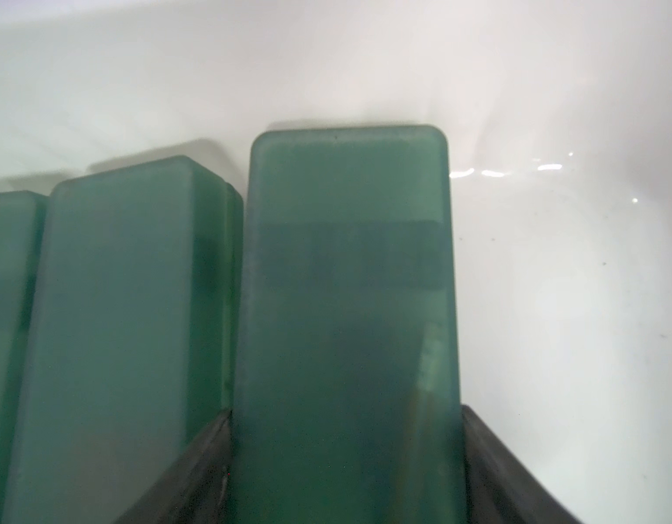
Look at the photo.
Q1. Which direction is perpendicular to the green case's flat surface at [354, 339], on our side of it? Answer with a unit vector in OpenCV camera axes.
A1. [-0.12, -0.21, -0.97]

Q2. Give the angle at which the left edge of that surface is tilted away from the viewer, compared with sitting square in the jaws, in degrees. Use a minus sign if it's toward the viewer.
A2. 6

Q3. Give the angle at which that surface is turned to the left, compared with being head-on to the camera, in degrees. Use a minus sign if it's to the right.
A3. 3

